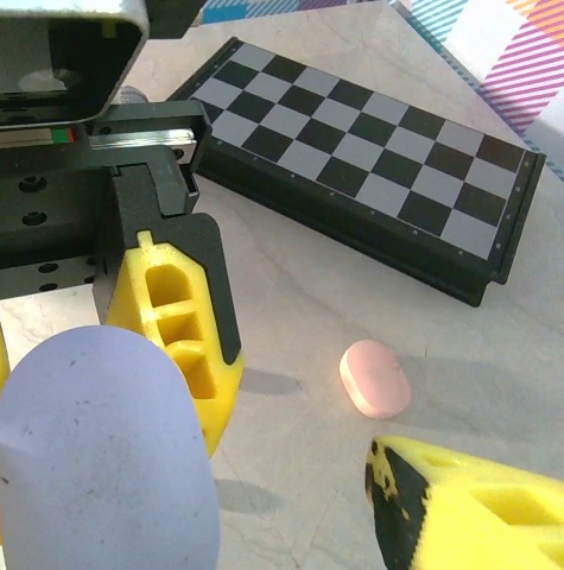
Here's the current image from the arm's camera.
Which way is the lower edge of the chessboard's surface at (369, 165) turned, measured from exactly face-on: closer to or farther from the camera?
closer

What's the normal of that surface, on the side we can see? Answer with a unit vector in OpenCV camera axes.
(0.21, -0.52, -0.83)

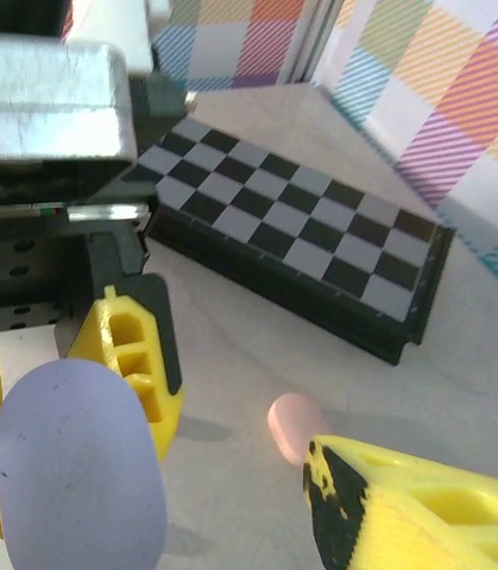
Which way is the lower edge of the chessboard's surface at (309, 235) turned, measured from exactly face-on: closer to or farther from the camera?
closer

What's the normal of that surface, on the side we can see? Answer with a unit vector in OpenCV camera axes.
(0.28, -0.60, -0.75)

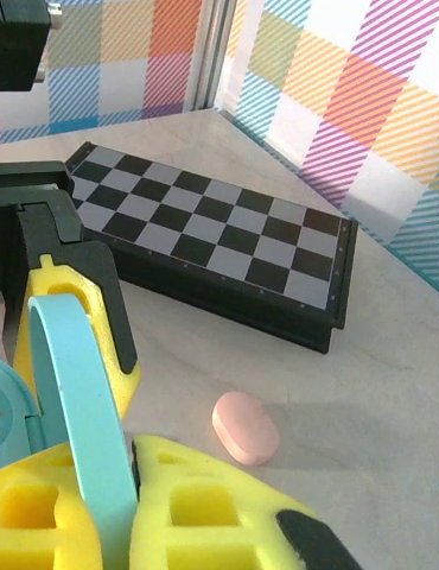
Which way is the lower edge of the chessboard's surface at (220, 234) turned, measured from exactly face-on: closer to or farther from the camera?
closer

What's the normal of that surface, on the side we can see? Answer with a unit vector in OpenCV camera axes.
(0.22, -0.68, -0.70)

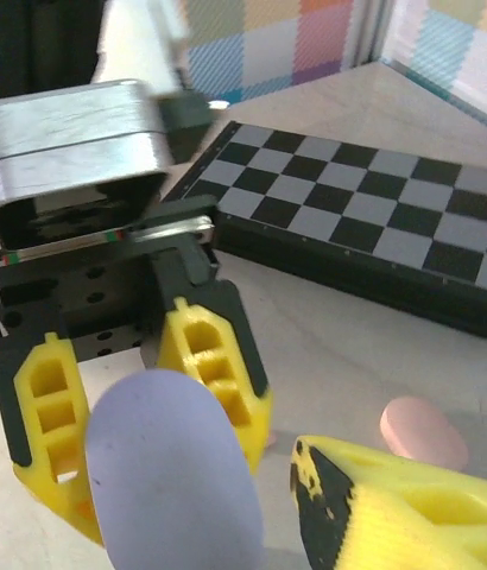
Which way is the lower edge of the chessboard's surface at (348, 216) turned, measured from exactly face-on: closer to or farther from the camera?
closer

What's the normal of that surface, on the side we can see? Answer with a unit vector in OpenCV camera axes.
(0.03, -0.64, -0.77)

